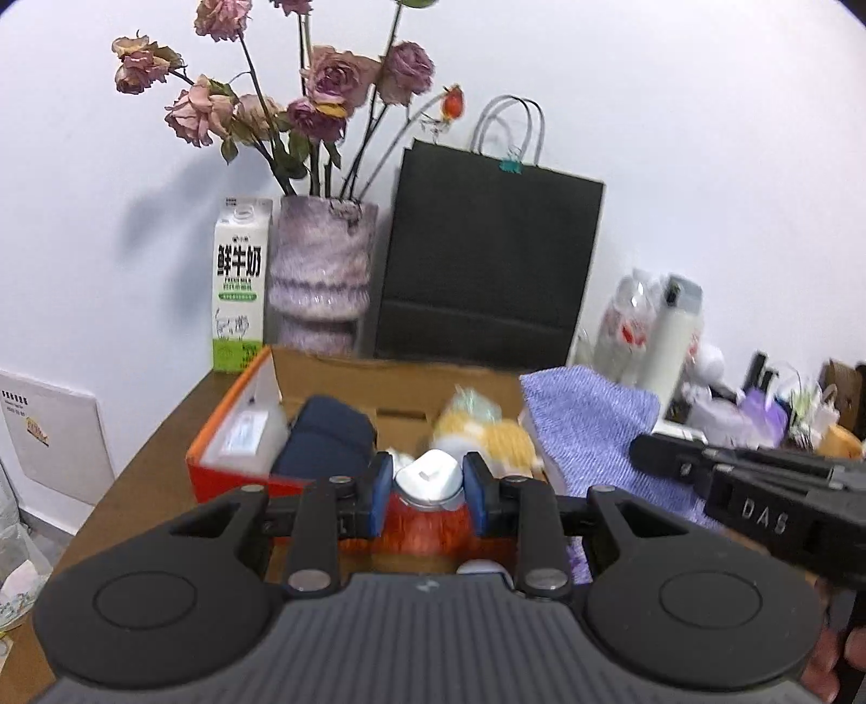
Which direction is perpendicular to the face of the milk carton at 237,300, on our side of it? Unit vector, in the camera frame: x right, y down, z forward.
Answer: [0.28, 0.35, -0.89]
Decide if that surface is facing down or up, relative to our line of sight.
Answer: down
